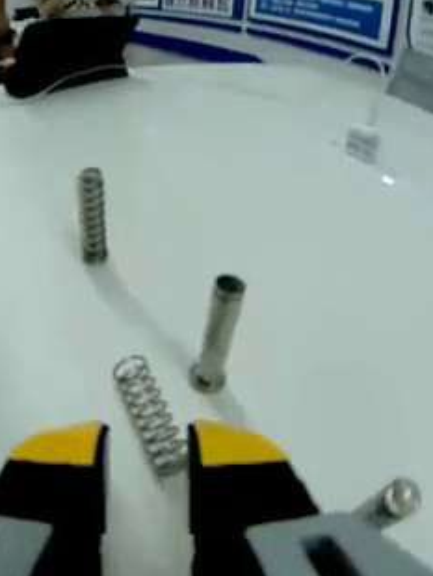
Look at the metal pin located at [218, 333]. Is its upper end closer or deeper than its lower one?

closer

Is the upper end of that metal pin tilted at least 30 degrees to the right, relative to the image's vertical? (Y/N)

N

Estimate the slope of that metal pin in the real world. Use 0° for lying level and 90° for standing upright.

90 degrees

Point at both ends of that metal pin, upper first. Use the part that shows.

[231, 275] and [204, 391]

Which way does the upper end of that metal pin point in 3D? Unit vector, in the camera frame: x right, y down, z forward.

(0.14, -0.74, -0.66)

